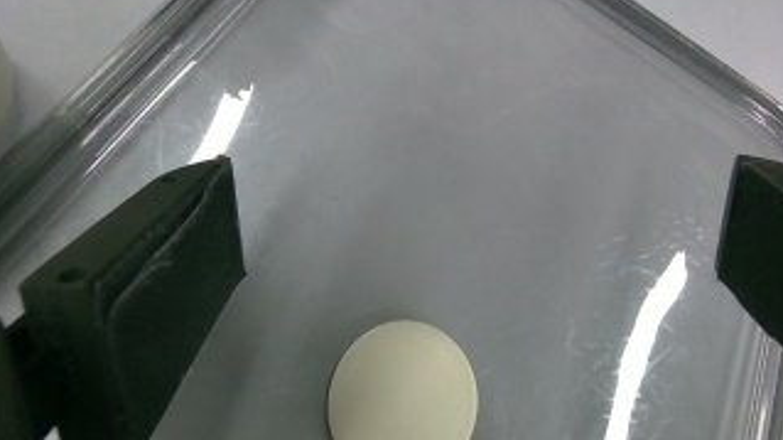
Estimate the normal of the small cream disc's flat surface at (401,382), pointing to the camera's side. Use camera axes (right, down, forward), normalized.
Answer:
x=0.25, y=-0.22, z=-0.94
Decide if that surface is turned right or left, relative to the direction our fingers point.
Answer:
right
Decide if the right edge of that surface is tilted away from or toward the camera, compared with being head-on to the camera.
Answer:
away
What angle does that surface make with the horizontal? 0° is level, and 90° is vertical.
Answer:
1°
